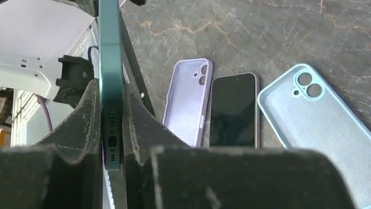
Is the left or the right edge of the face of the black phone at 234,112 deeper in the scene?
Left.
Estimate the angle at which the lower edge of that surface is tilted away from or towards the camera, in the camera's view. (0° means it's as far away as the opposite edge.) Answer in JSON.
{"direction": "towards", "degrees": 14}
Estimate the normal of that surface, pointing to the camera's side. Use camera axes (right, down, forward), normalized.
[-0.66, -0.22, -0.72]
